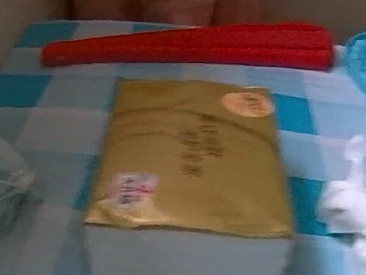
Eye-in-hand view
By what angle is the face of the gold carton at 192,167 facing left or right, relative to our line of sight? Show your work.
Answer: Normal (right, down, forward): x=0.06, y=-0.81, z=-0.58
Result: 7° right.
